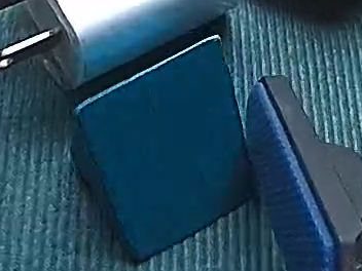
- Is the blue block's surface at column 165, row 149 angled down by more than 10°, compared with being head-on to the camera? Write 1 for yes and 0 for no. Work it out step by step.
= Normal (right, down, forward): x=0.47, y=0.34, z=-0.81
Result: 1
